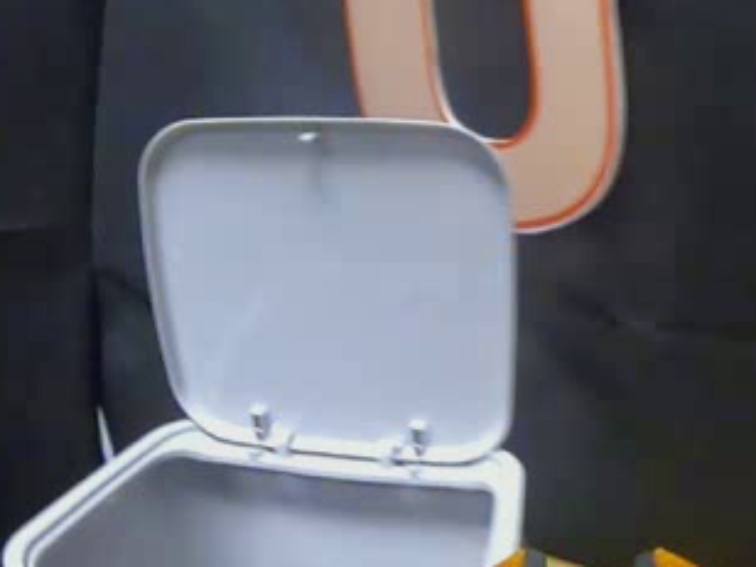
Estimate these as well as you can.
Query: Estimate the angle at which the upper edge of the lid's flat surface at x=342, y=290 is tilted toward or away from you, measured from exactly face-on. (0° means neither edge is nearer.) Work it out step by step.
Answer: Normal (right, down, forward): [-0.25, 0.24, -0.94]
Result: Toward me by 15 deg
